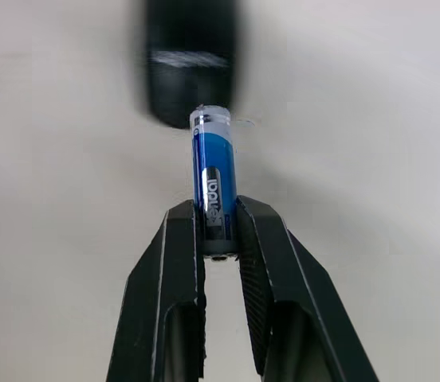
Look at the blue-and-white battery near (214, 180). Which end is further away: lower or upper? Upper.
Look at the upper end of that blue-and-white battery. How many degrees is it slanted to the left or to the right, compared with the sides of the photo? Left by 4°.
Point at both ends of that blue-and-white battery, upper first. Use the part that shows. (208, 105) and (219, 255)
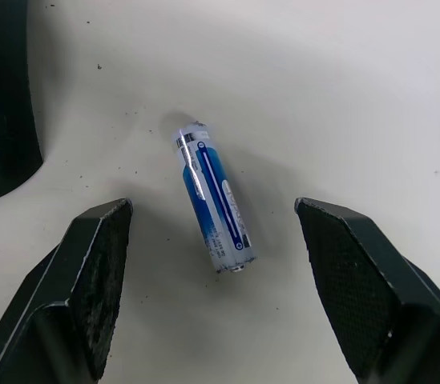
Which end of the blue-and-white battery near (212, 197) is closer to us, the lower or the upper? Lower.
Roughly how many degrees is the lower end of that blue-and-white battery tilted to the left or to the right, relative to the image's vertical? Right by 18°.
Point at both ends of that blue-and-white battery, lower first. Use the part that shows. (236, 271) and (188, 125)
